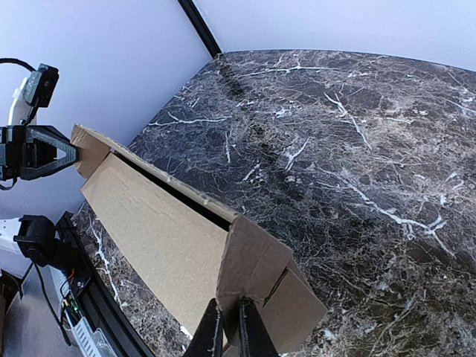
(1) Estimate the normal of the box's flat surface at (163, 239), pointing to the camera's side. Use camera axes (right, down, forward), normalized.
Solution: [-0.44, -0.53, -0.73]
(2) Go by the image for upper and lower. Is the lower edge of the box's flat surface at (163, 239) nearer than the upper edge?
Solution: yep
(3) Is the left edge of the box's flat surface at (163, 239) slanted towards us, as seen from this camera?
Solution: nope
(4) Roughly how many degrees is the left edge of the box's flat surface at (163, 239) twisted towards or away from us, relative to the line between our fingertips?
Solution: 27 deg away
